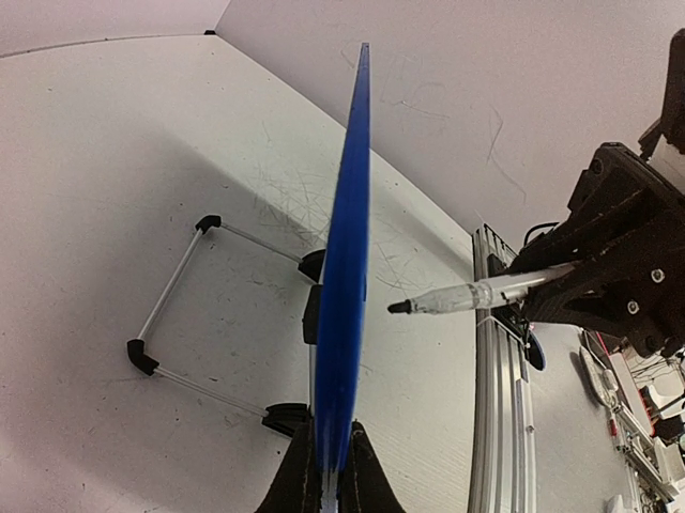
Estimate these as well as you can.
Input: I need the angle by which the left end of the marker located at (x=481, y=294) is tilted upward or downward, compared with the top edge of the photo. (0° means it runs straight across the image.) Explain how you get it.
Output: Ends: left (x=388, y=313); right (x=574, y=270)
Result: down by 13°
